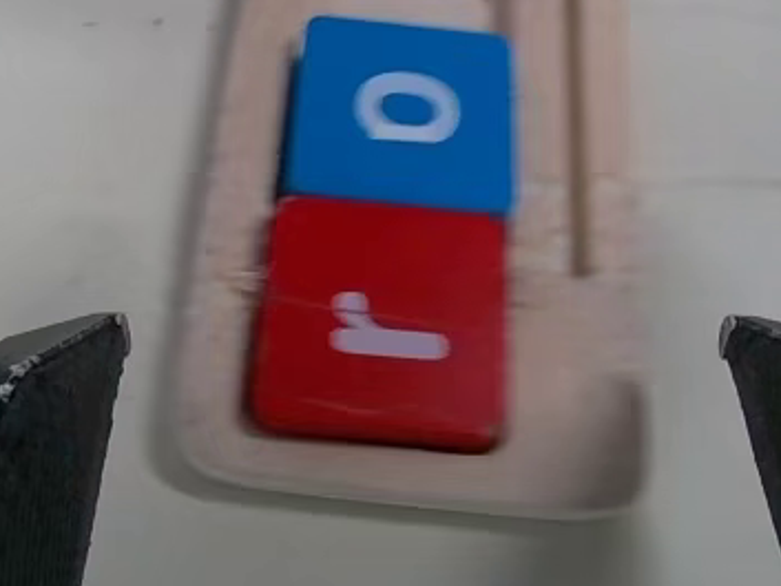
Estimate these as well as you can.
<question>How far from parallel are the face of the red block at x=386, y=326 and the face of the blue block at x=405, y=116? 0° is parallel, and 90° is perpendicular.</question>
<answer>2 deg</answer>
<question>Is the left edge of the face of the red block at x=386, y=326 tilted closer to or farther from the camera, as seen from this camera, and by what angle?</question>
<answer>7 deg closer</answer>
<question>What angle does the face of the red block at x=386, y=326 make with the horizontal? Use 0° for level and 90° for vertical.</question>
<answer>2 deg</answer>
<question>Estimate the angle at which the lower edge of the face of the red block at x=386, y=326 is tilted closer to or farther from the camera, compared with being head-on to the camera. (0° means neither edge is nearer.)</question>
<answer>19 deg closer</answer>
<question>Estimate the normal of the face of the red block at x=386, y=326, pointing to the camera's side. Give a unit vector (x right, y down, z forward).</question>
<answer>x=0.12, y=-0.36, z=-0.92</answer>
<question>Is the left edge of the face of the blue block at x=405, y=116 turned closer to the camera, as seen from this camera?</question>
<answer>Yep</answer>
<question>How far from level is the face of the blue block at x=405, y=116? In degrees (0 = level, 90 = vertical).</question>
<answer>1 deg</answer>
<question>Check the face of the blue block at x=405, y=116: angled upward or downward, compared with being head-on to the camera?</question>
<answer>Up</answer>
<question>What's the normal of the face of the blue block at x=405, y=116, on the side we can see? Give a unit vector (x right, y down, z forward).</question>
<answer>x=0.12, y=-0.40, z=-0.91</answer>
